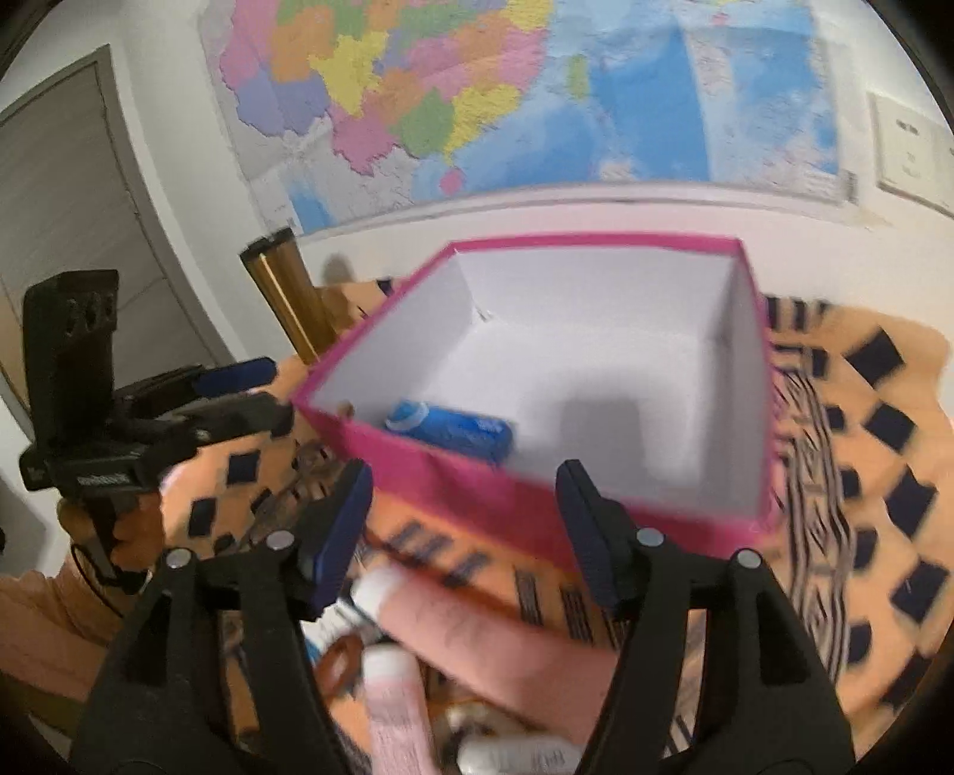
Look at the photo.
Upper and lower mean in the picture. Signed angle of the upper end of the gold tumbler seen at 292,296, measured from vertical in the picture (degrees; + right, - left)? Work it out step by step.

Ends: upper 263,236; lower 324,355
Result: -27

